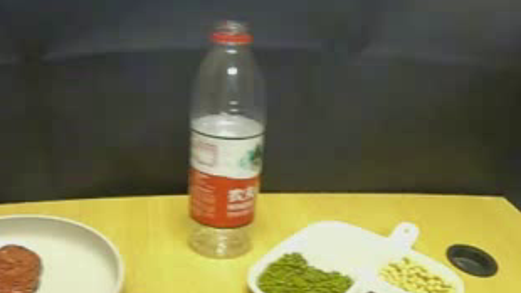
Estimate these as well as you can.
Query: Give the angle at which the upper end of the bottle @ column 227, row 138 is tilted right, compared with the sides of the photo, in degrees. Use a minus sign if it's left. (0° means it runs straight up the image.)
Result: 3
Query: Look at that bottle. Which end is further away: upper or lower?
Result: The lower end
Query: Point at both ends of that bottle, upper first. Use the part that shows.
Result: column 230, row 21 and column 220, row 257
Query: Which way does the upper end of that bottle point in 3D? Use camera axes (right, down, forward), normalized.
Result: [0.07, -0.98, -0.17]
